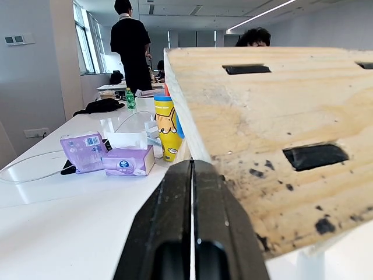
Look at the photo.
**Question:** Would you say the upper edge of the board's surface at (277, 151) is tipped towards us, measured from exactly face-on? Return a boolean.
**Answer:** False

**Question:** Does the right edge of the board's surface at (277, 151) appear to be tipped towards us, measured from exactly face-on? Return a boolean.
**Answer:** False

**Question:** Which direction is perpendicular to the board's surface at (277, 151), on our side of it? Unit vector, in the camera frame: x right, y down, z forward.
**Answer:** [0.10, -0.62, -0.78]

